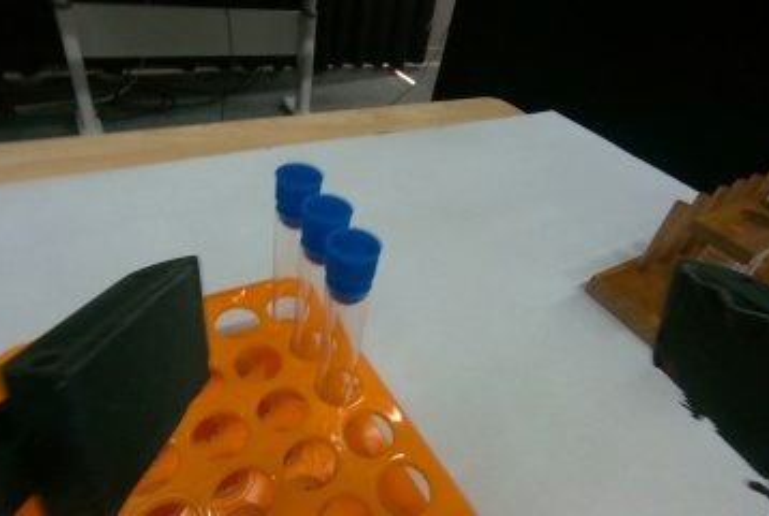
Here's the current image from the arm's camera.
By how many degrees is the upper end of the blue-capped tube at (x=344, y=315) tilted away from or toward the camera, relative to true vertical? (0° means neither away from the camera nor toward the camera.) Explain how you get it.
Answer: Ends: upper (x=356, y=228); lower (x=332, y=405)
Axis, lower to upper (right, down, forward): x=0.15, y=-0.76, z=-0.64
Up: x=0.18, y=-0.76, z=-0.63
Result: 1° toward the camera.
